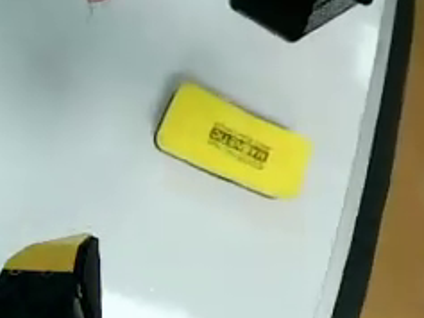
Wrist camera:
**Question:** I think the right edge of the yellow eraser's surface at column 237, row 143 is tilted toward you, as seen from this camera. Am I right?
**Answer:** no

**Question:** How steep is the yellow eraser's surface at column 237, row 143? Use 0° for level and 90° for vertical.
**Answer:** 2 degrees

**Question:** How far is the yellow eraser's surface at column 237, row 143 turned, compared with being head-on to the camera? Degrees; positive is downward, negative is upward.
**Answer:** -6

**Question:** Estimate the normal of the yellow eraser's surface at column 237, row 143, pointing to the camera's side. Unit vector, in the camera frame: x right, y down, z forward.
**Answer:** x=0.29, y=-0.05, z=-0.96

